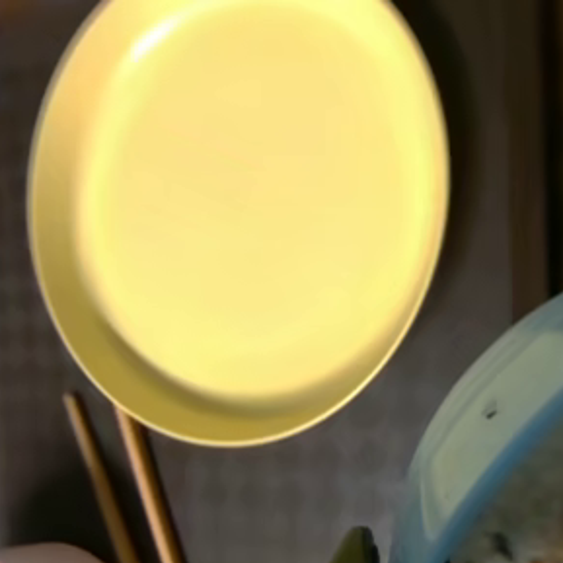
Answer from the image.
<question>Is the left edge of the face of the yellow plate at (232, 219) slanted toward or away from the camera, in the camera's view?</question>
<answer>Away.</answer>
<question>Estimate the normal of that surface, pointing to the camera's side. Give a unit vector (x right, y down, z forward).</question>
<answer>x=-0.49, y=-0.01, z=-0.87</answer>
